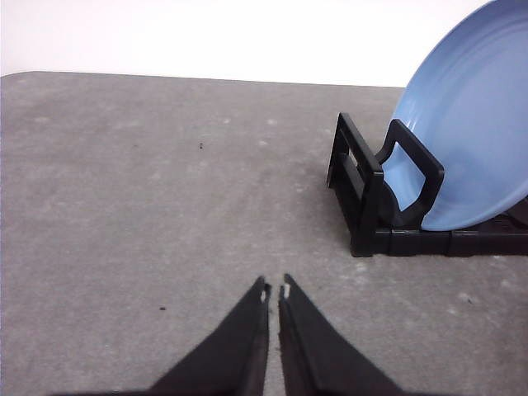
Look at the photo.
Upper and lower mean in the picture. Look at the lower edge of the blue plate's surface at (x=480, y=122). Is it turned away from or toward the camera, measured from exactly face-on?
Toward.
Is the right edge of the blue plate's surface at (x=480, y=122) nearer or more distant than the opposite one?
Nearer.
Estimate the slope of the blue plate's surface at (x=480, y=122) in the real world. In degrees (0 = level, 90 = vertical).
74°.
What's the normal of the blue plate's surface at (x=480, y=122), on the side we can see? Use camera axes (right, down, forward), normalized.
(-0.94, -0.24, -0.22)
